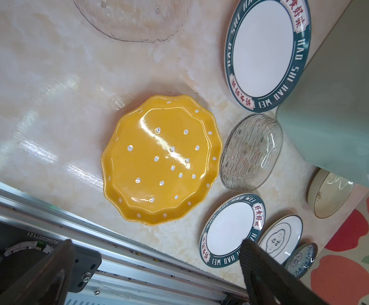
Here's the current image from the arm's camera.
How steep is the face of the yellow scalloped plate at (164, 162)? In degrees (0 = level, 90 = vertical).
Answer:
0°.
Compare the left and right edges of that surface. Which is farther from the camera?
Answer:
The right edge.
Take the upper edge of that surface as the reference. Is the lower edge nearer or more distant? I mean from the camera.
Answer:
More distant.
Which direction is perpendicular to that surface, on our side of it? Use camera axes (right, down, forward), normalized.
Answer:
[0.48, 0.32, -0.81]
